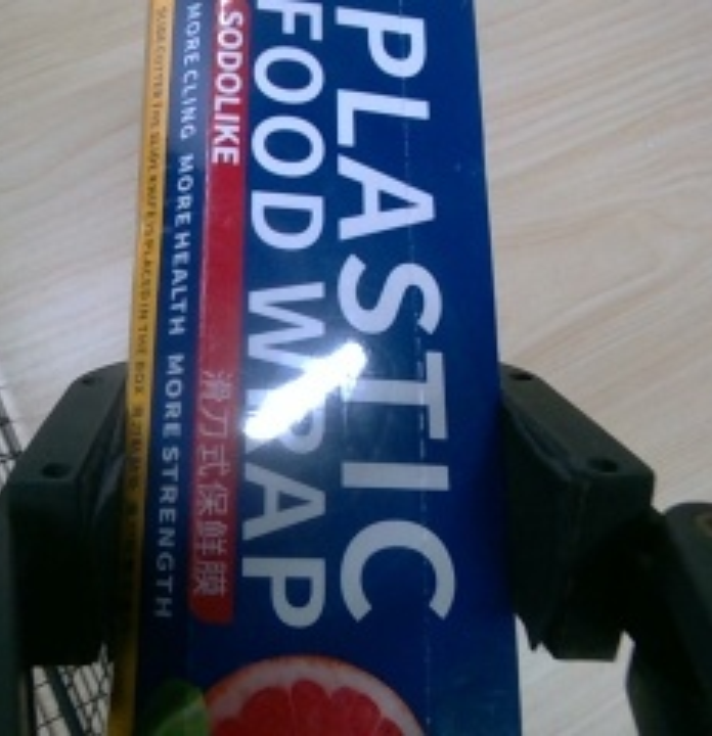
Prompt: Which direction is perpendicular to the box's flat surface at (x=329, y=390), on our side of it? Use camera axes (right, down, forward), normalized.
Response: [0.26, -0.25, -0.93]

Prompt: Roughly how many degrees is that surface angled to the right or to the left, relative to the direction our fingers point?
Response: 7 deg to the right

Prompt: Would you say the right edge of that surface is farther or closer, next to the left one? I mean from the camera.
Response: farther

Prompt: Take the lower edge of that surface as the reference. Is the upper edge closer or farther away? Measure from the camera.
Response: farther away

